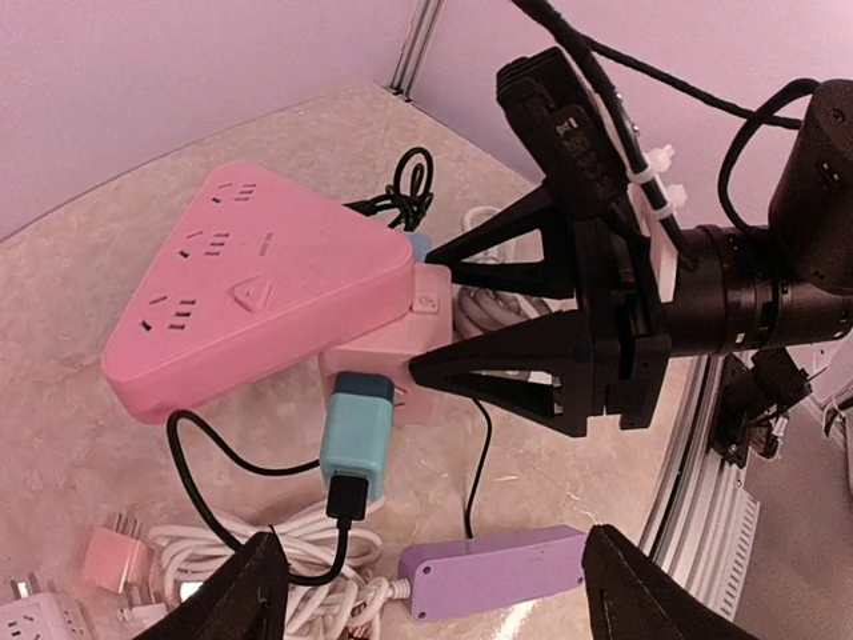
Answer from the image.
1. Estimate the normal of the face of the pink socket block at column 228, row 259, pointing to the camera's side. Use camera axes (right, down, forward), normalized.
x=0.06, y=-0.67, z=-0.74
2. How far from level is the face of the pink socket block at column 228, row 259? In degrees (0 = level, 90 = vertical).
15°
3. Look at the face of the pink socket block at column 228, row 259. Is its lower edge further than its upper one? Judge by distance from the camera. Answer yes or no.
No
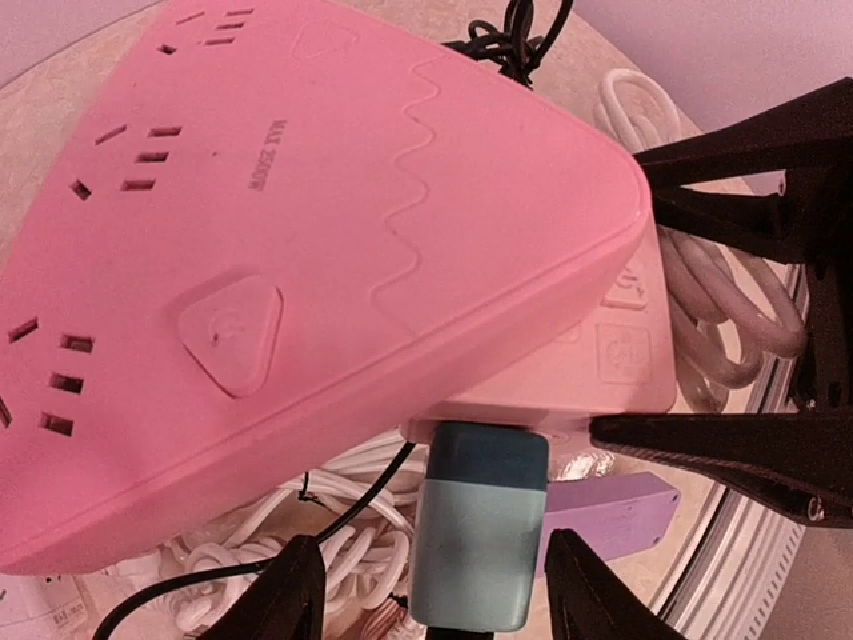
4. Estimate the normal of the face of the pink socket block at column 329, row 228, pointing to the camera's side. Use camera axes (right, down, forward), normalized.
x=0.04, y=-0.39, z=-0.92
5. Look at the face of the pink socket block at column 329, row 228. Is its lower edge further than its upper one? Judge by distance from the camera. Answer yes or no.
No
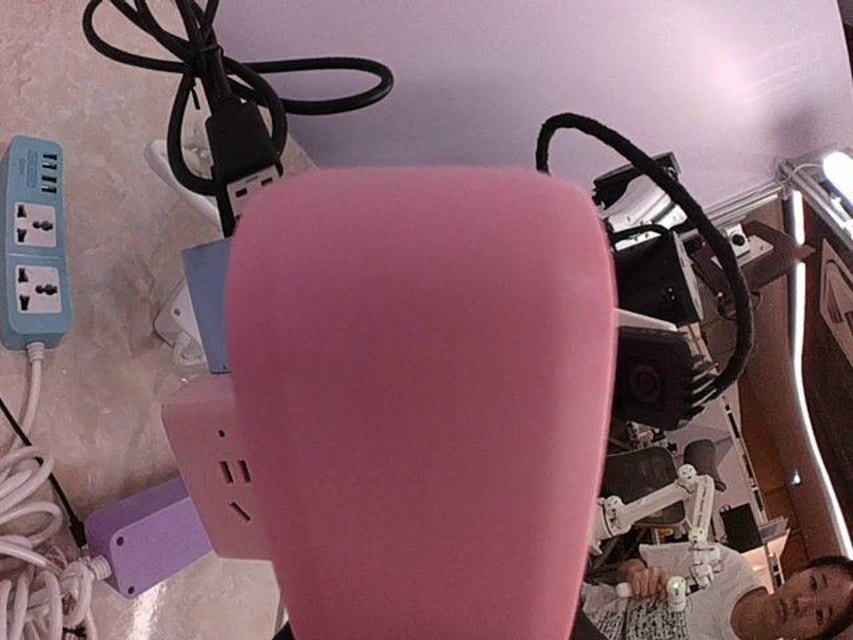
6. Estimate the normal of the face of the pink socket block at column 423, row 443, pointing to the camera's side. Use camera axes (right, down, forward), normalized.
x=-0.06, y=0.24, z=-0.97
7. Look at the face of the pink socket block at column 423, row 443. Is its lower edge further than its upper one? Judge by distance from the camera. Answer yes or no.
Yes
